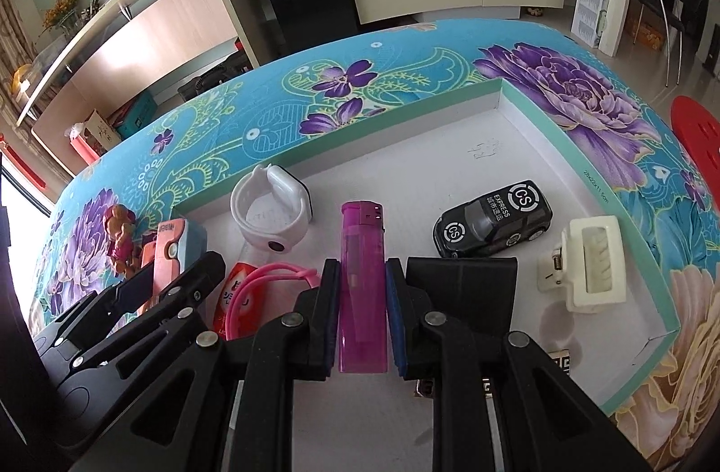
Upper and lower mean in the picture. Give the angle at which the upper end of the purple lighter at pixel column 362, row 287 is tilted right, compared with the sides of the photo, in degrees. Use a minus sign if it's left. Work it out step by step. Ends: upper column 362, row 201; lower column 361, row 373
Result: 0
